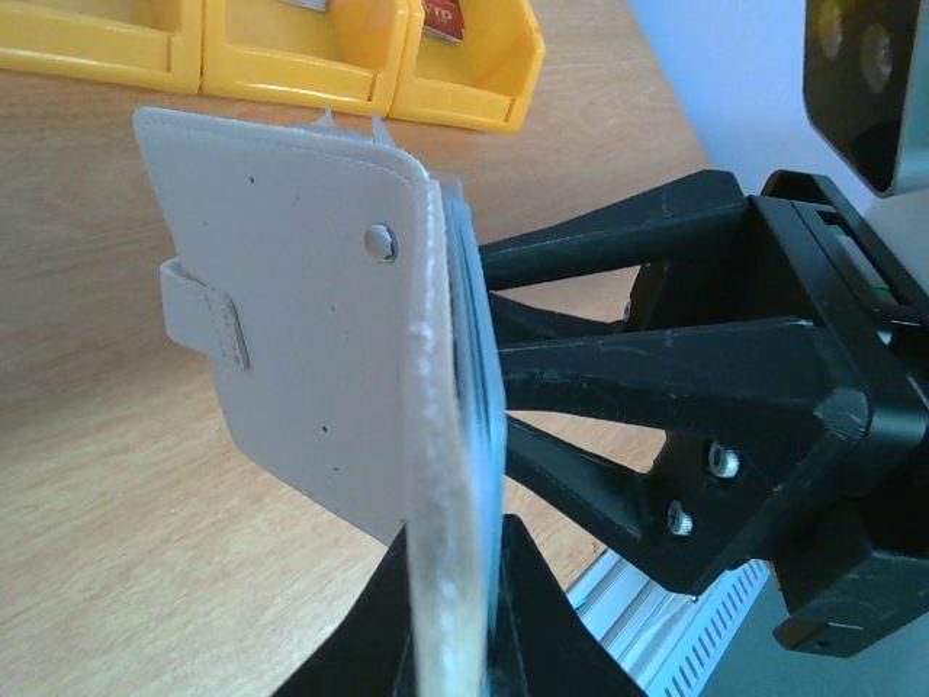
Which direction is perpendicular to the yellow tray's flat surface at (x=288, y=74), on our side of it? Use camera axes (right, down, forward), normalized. x=0.56, y=0.61, z=-0.56
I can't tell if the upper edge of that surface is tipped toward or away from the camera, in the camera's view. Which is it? toward the camera
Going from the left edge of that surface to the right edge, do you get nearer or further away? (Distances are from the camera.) further away
